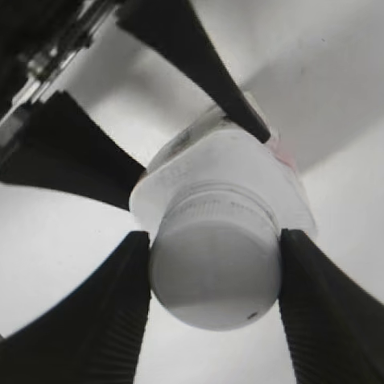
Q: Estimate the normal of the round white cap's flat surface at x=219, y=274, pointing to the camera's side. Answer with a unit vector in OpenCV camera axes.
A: x=-0.15, y=0.15, z=-0.98
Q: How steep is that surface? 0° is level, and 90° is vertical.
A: 9°
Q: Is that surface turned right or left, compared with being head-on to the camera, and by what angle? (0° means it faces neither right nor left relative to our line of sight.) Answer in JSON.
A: {"direction": "left", "degrees": 5}
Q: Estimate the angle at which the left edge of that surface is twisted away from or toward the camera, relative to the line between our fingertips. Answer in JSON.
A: {"direction": "away", "degrees": 6}
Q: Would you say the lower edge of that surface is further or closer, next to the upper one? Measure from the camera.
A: further
